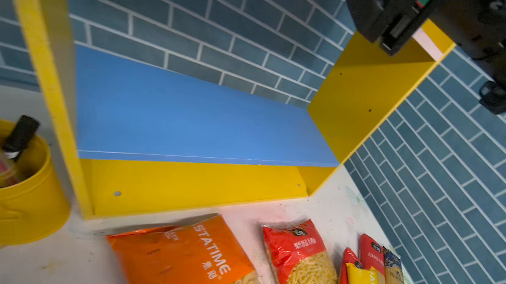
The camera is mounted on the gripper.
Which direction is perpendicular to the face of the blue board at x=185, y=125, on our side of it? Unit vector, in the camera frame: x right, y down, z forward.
(0.40, -0.70, -0.58)
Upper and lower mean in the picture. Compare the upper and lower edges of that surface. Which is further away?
Upper
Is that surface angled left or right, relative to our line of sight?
Right
